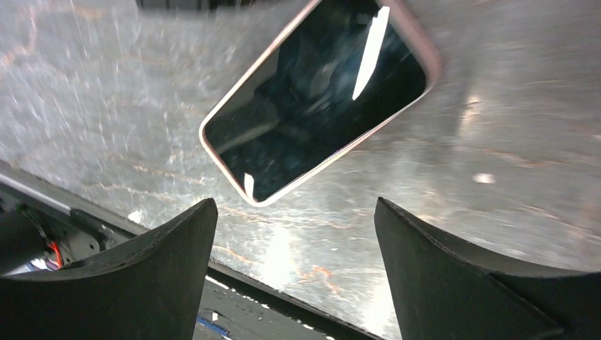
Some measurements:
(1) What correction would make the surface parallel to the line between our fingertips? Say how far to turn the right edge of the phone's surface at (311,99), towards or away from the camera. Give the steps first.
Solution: Normal (right, down, forward): x=-0.33, y=0.35, z=-0.88
Line between the fingertips: x=1.00, y=-0.01, z=0.01
Result: Turn it 20 degrees away from the camera
